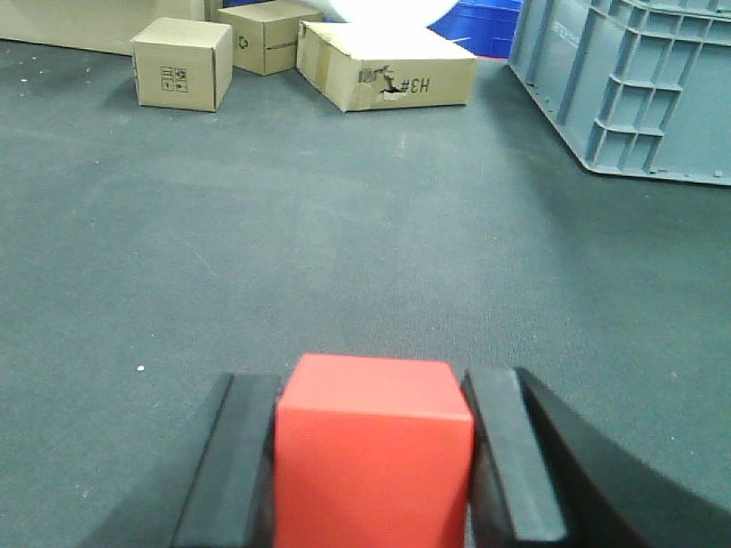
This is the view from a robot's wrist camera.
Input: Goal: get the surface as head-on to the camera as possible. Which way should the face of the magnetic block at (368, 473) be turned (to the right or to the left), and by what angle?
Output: Turn it right by 1 deg.
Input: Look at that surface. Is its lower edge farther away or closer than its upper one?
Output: Farther away.
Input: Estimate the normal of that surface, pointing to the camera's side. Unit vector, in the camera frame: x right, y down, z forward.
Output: x=-0.01, y=0.22, z=-0.97
